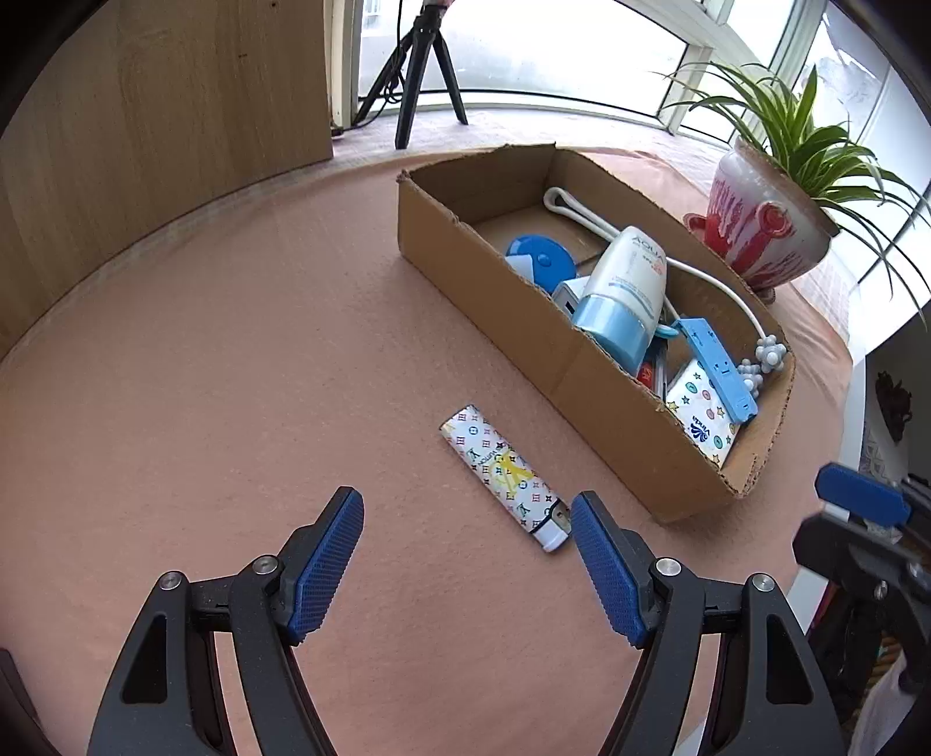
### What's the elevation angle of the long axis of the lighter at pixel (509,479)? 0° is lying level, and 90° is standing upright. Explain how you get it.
Ends: upper (454,413); lower (564,543)
Axis, lower to upper (right, down, forward): [-0.63, -0.72, 0.31]
Up: [0.14, -0.50, -0.85]
Result: 1 degree

